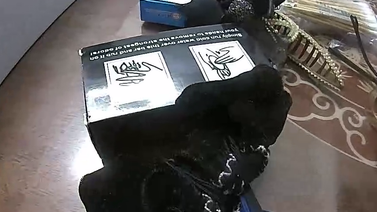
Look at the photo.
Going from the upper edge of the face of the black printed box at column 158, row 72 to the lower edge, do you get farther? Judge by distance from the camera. No
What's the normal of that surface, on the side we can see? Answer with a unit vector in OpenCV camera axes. (0.05, -0.65, -0.76)
